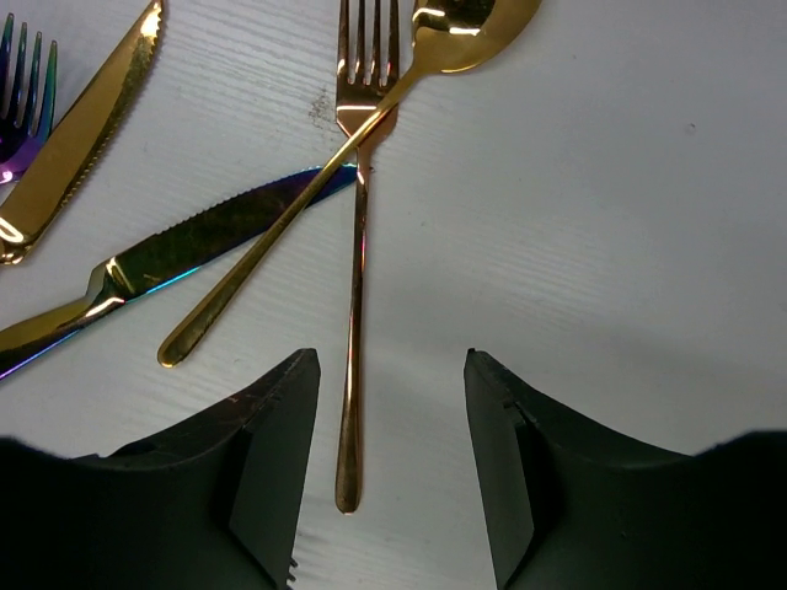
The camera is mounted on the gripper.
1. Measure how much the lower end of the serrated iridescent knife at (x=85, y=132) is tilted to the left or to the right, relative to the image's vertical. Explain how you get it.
Ends: lower (x=4, y=264); upper (x=166, y=3)
Result: left by 32 deg
